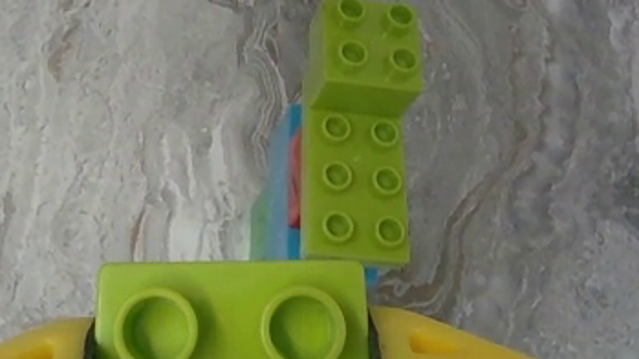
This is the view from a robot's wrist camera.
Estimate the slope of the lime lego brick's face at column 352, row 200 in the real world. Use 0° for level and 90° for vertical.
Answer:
1°
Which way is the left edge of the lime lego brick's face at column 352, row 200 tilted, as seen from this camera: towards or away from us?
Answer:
towards
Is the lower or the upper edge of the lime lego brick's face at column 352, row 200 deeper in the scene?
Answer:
upper
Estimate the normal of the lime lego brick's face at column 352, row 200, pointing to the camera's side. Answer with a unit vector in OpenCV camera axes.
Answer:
(0.25, -0.32, -0.91)
